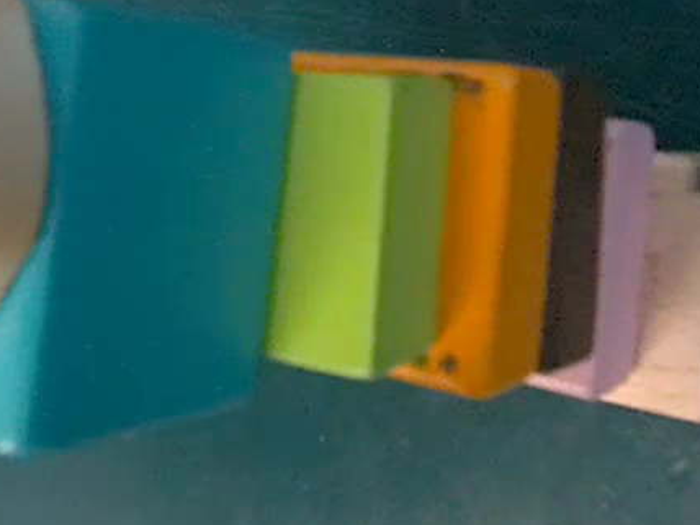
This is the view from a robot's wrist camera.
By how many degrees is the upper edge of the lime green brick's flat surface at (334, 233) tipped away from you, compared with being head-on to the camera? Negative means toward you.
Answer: -3
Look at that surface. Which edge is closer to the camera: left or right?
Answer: The right edge.
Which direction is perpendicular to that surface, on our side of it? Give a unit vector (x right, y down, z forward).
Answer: [-0.43, 0.07, -0.90]
